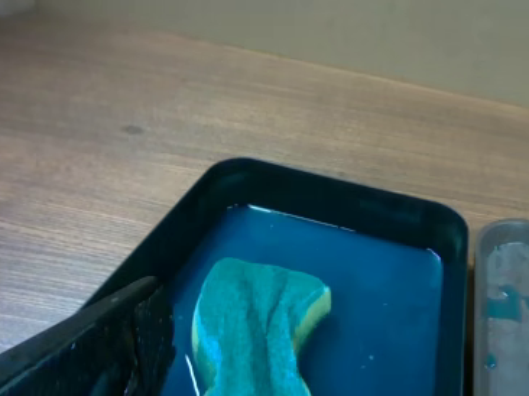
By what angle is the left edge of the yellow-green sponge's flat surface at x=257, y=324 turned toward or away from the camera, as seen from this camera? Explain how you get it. Normal (right, down, forward): x=-0.03, y=-0.76, z=-0.65
Result: Away from the camera by 4 degrees.
